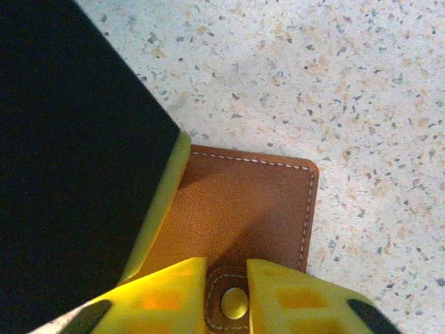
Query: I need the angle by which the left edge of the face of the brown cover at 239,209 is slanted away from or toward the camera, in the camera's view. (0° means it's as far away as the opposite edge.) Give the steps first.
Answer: Normal (right, down, forward): [0.06, -0.05, -1.00]
Result: Toward the camera by 7 deg
